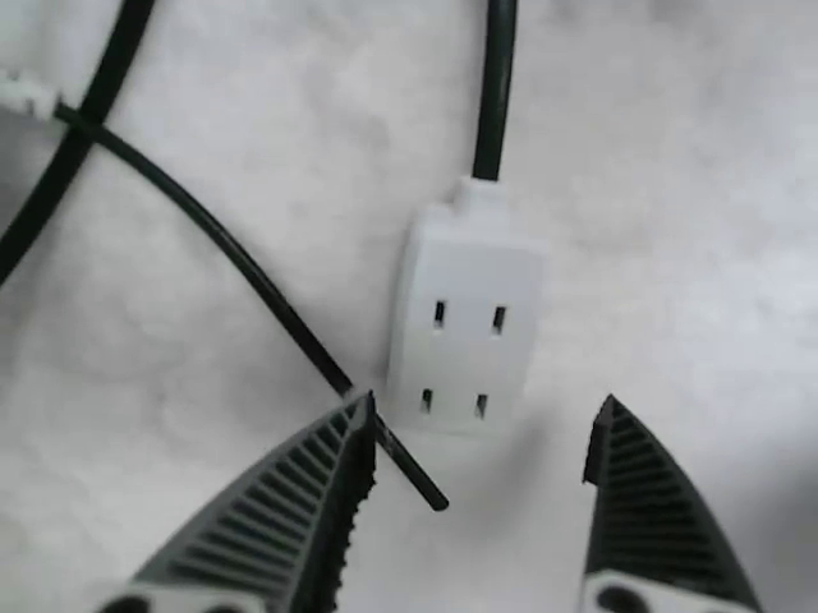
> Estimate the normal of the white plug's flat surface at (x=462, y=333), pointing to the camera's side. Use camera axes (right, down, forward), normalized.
x=0.03, y=0.46, z=-0.89
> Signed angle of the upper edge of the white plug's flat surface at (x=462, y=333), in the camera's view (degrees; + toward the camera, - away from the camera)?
31
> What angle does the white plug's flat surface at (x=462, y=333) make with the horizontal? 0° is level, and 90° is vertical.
3 deg
